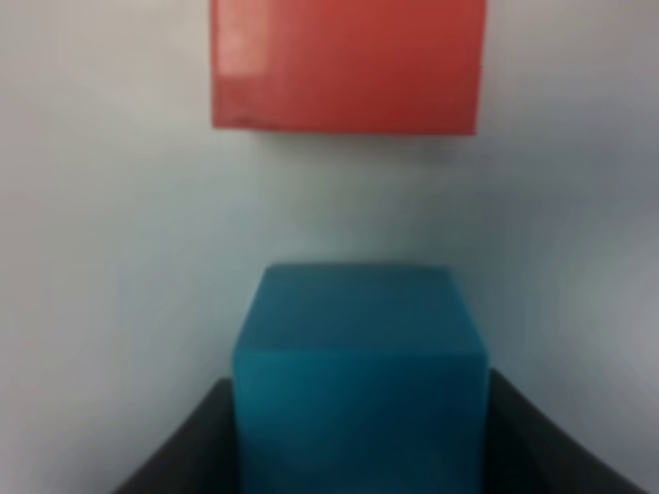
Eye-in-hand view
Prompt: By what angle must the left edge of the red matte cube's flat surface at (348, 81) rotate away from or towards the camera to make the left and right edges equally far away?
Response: turn it away from the camera by 7 degrees

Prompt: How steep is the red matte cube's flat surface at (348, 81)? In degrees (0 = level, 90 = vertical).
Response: 2 degrees

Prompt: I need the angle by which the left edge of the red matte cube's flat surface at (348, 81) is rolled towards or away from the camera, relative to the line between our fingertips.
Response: towards by 5 degrees

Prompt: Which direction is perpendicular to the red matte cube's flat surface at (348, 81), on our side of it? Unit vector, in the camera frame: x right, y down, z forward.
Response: [0.09, 0.17, -0.98]

